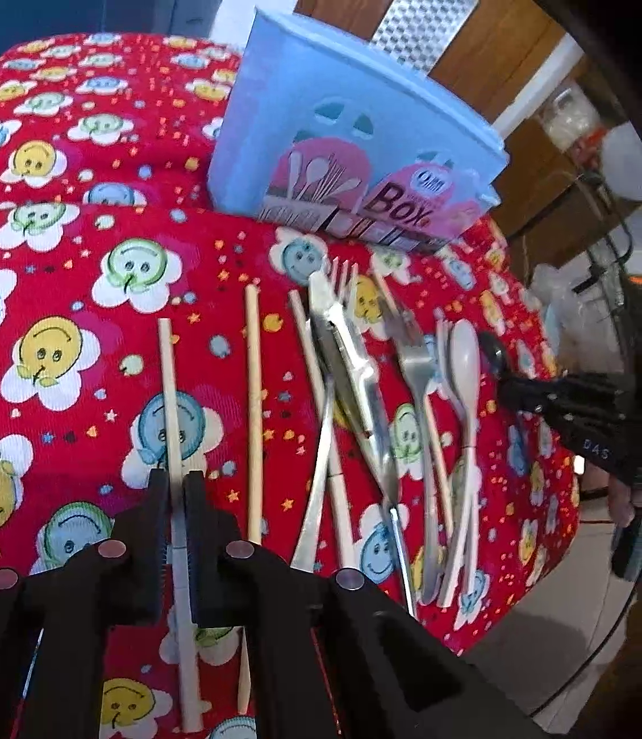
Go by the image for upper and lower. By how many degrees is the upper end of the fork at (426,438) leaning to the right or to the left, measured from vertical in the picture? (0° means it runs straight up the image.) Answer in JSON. {"direction": "left", "degrees": 6}
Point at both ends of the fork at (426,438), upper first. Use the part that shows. (390,276) and (426,604)
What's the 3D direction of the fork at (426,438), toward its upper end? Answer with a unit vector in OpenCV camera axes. (-0.16, -0.96, 0.23)
